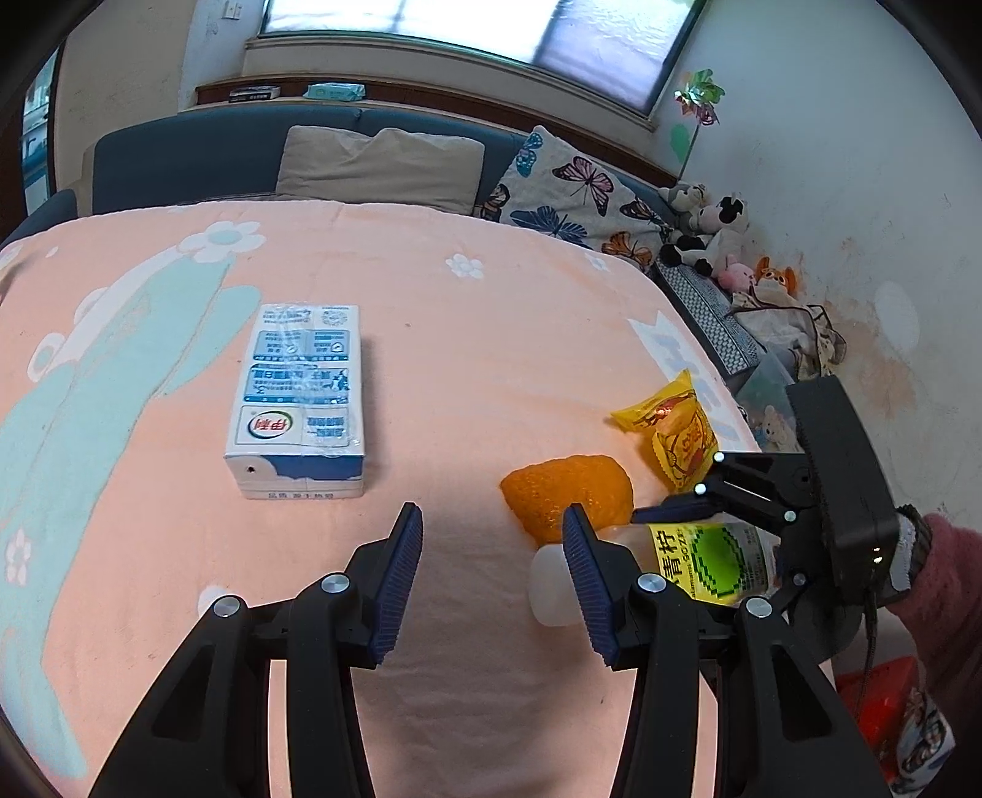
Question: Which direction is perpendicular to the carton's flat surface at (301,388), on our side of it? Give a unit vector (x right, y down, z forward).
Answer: [0.32, -0.64, -0.70]

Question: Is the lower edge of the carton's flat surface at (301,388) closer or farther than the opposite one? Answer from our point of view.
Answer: Closer.

